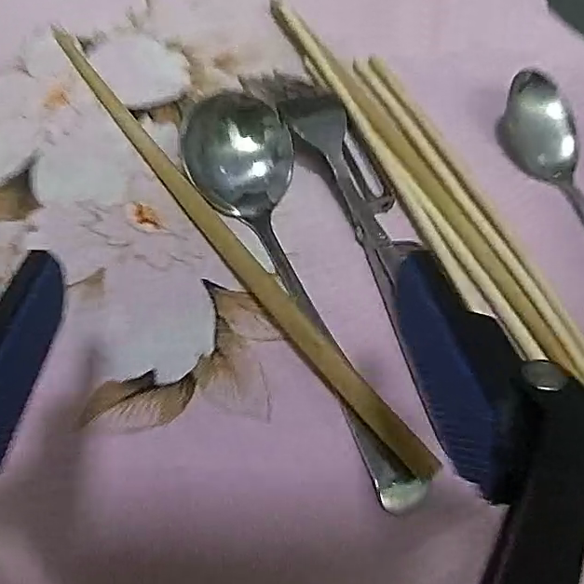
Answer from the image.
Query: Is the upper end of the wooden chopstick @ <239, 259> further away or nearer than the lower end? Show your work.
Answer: Ends: upper <55, 29>; lower <433, 476>
Axis, lower to upper (right, down, forward): [-0.63, -0.72, 0.30]
Result: further away
